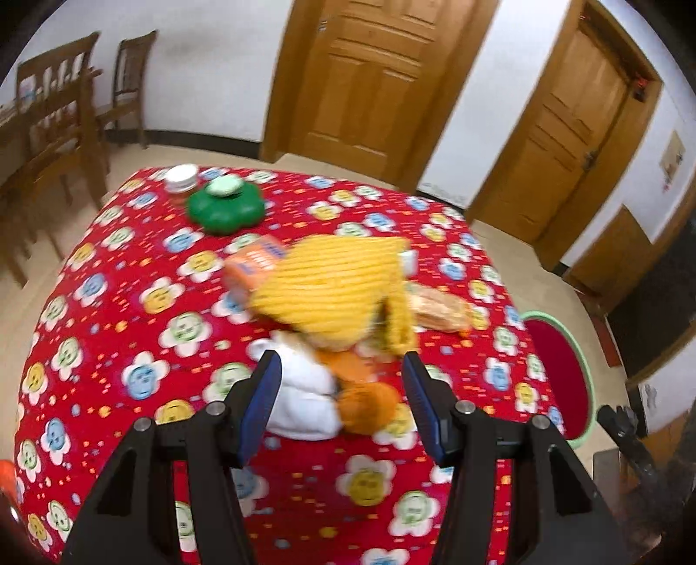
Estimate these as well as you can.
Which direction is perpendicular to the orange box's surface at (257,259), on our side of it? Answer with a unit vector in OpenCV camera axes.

[0.22, -0.65, -0.72]

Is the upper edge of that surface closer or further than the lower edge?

Further

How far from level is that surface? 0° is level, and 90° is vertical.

2 degrees

